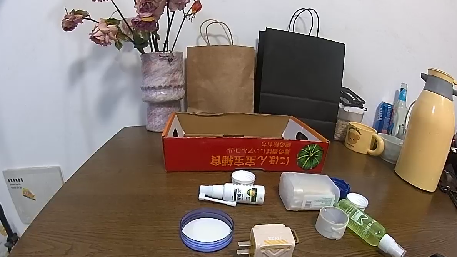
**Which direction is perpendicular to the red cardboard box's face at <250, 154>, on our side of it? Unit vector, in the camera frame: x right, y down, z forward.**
(0.12, 0.32, -0.94)

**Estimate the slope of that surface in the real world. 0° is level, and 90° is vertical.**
87 degrees.

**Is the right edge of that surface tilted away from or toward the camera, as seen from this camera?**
Away from the camera.

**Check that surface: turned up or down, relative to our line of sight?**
Down.

